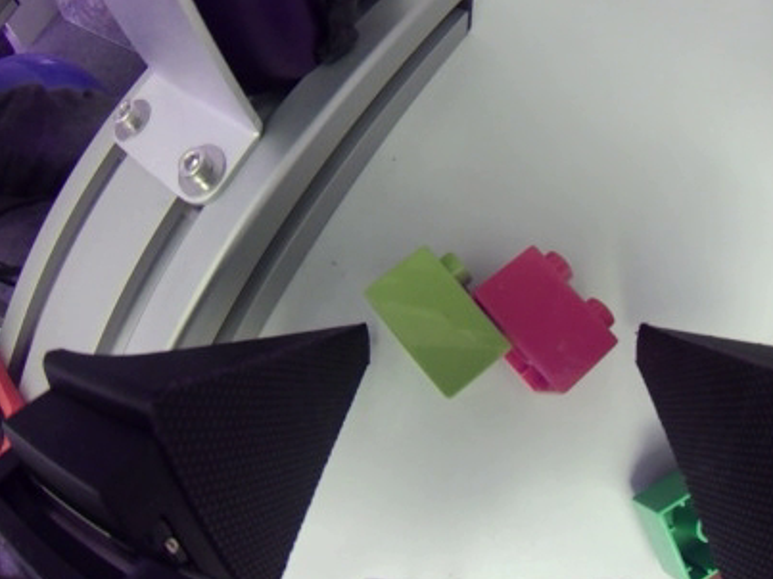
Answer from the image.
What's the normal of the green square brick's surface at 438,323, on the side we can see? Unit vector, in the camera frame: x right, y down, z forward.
(-0.16, -0.21, -0.96)

